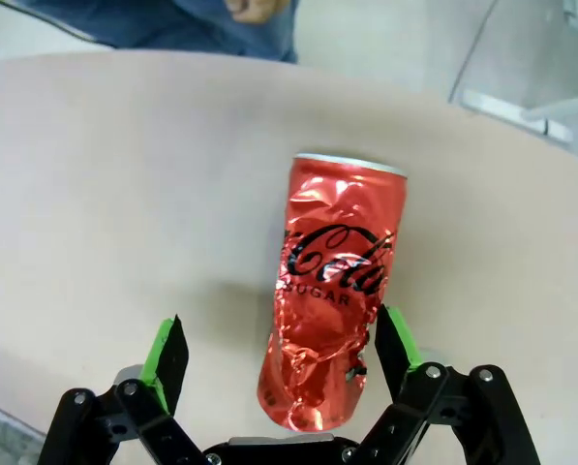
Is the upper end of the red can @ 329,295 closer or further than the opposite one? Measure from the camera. Closer
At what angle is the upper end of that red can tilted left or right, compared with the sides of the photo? Right by 10 degrees
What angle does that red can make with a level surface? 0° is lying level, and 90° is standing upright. 3 degrees
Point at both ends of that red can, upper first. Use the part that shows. 350,158 and 301,431
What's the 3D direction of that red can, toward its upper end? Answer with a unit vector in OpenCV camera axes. [0.12, -0.97, -0.20]
